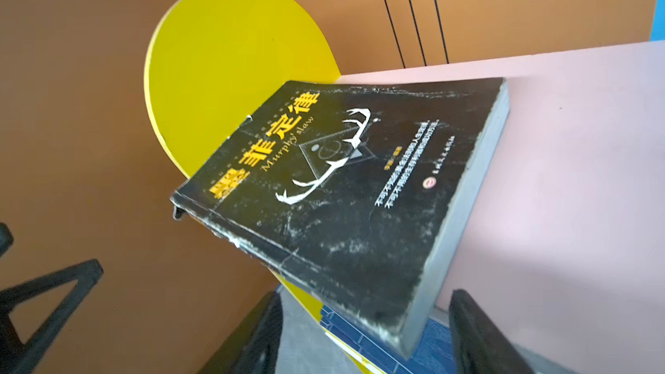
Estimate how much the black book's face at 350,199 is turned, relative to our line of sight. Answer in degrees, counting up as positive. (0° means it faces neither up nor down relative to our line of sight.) 44
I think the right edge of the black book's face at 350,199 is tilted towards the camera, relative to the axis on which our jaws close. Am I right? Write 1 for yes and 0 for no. 1
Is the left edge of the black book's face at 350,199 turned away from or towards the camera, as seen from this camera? Away from the camera.
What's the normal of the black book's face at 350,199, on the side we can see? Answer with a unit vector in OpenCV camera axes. x=-0.41, y=-0.67, z=-0.61
